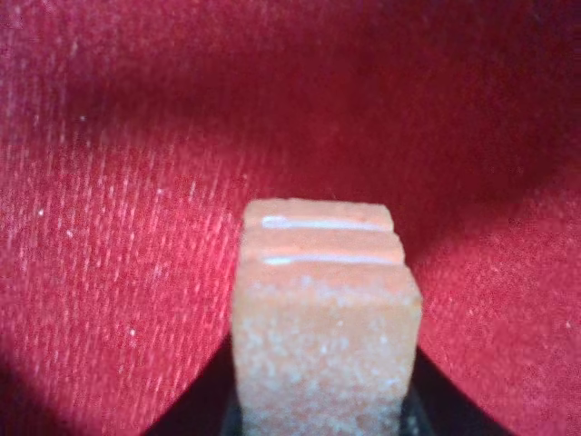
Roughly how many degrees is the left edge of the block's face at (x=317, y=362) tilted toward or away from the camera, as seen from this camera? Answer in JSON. {"direction": "toward", "degrees": 4}
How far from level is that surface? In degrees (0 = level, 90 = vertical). 6°
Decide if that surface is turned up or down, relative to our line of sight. down
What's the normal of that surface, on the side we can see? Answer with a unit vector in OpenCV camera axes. (0.02, 0.42, -0.91)
